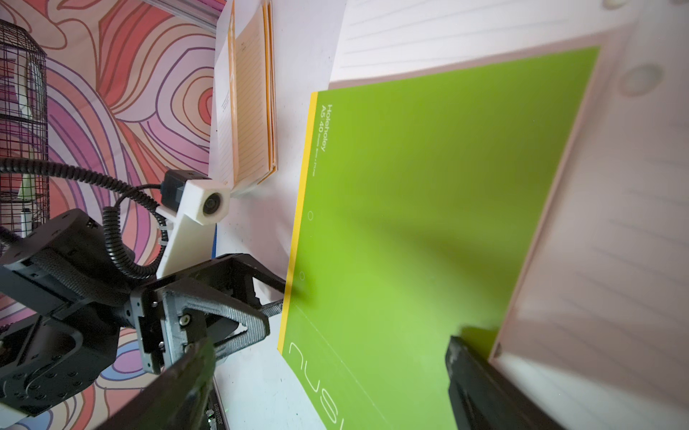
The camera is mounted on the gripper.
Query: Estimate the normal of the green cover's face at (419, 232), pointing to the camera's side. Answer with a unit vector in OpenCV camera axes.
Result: (-0.75, -0.01, -0.66)
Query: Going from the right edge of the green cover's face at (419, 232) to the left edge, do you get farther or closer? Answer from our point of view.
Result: farther
